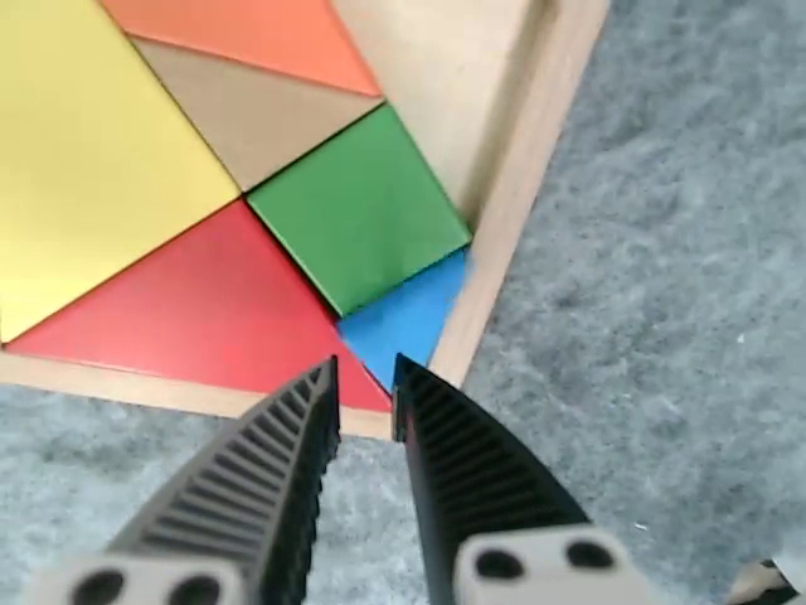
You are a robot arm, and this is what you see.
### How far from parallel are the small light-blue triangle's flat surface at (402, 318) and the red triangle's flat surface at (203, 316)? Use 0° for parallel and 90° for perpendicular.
4 degrees

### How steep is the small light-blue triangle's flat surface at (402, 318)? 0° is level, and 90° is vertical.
2 degrees

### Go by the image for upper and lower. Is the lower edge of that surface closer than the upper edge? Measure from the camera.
no

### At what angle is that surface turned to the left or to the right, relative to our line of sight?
to the right by 7 degrees

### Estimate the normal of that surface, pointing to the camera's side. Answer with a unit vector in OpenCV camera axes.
[0.11, 0.46, -0.88]

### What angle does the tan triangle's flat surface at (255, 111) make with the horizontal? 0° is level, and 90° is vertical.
3 degrees

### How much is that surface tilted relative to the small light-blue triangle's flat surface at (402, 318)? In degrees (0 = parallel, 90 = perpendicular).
3 degrees

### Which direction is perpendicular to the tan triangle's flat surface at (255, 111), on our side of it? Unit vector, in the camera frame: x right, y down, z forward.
[0.07, 0.43, -0.90]

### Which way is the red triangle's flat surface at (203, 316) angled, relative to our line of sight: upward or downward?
downward

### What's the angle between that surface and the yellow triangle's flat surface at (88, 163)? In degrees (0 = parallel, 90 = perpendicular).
0 degrees

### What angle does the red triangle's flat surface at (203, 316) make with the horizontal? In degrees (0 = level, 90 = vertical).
2 degrees

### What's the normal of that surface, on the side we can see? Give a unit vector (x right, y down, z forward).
[0.04, 0.49, -0.87]

